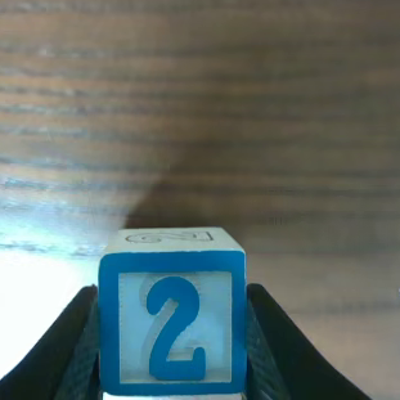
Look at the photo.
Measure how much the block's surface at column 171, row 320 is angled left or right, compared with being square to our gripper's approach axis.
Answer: 0°
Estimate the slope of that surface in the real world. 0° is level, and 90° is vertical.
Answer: 8°
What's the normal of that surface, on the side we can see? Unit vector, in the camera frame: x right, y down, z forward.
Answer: (0.08, 0.05, -1.00)
